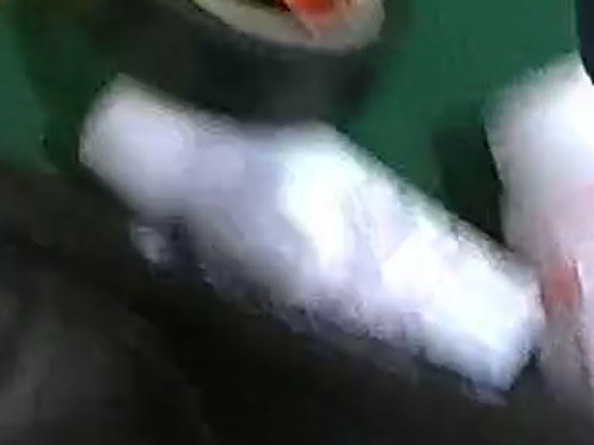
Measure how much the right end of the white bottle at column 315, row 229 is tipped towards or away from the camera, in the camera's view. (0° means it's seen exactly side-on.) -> Towards the camera by 2°.
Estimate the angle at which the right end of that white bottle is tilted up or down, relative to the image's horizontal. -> Down by 26°.
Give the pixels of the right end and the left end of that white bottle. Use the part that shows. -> column 545, row 331 and column 90, row 111
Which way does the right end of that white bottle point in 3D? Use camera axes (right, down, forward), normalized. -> (0.88, 0.47, -0.05)
